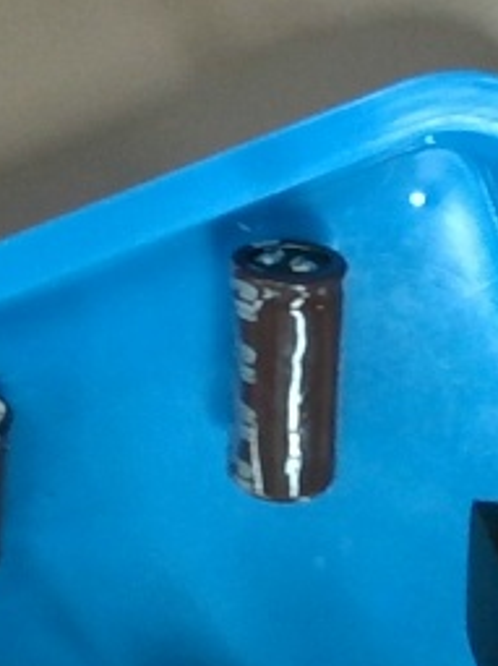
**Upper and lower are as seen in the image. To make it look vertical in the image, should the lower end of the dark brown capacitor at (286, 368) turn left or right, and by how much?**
turn it right by 2 degrees

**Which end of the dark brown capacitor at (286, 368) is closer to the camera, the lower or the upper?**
upper

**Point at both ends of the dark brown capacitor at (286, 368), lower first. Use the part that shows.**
(282, 500) and (290, 241)

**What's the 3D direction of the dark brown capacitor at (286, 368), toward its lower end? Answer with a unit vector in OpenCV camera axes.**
[-0.02, 0.91, 0.41]

